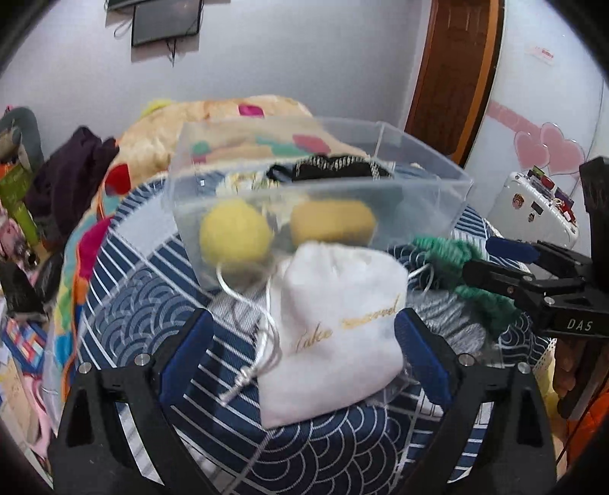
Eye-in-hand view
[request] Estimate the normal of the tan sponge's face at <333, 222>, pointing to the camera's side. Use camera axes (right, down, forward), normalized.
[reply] x=0.35, y=0.73, z=-0.59
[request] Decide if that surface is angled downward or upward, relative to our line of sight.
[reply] downward
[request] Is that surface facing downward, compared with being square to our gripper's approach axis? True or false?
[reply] true
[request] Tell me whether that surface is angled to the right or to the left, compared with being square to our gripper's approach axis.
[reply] to the right
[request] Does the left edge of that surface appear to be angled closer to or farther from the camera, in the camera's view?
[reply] closer to the camera
